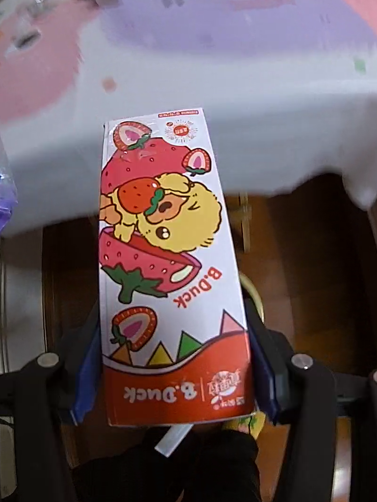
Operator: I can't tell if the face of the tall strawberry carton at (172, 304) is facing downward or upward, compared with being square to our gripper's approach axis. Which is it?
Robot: Up.
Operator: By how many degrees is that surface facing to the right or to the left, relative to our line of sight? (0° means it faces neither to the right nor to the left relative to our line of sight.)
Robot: 4° left.
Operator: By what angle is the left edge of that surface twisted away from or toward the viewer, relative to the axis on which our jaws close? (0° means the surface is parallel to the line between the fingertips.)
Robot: 4° away.
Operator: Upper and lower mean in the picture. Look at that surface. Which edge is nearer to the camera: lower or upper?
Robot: Lower.
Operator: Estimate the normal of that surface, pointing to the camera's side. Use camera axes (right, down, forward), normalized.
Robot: (-0.01, -0.38, -0.93)
